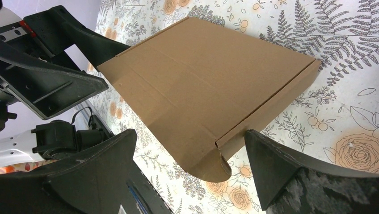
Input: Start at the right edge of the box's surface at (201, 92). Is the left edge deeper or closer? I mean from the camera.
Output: deeper
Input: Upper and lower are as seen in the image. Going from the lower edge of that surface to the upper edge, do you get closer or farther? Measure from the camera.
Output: farther
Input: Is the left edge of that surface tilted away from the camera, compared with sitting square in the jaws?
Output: yep
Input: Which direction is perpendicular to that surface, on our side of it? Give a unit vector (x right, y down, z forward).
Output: [-0.21, -0.64, -0.74]
